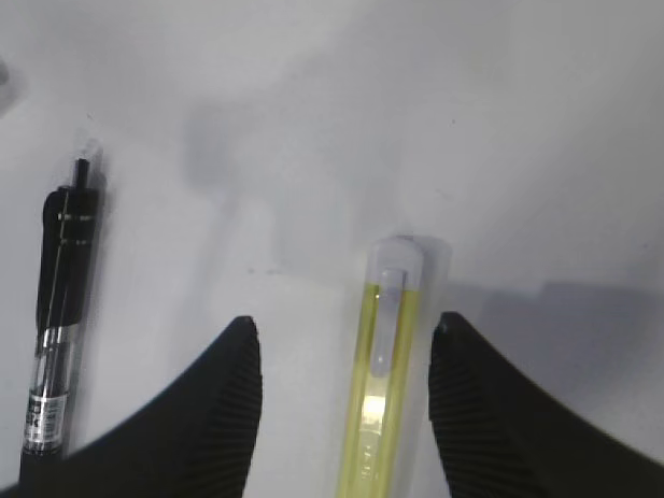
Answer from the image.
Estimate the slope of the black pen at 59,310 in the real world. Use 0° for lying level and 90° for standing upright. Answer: 1 deg
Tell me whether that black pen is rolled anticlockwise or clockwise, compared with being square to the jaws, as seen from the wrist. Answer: clockwise
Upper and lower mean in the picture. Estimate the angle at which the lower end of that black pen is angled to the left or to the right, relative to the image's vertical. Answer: 7 deg to the left
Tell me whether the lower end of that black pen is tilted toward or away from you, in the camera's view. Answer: away from me
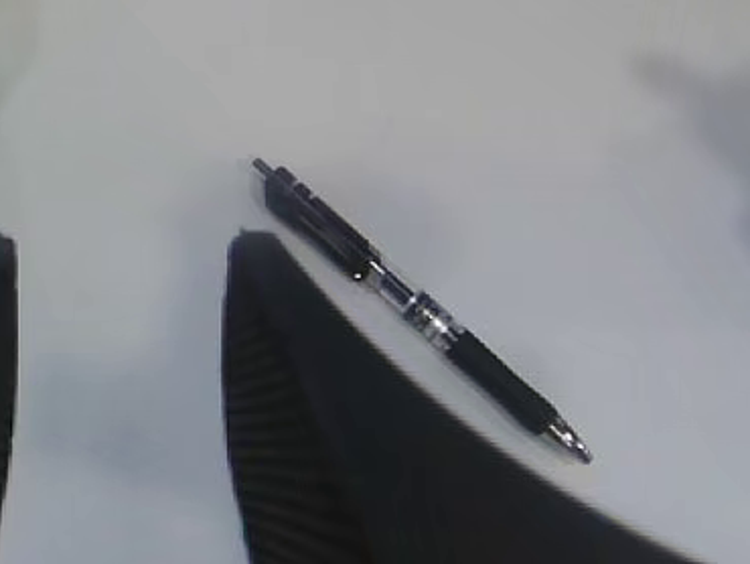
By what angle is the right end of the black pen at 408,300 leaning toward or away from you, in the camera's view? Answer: 0 deg
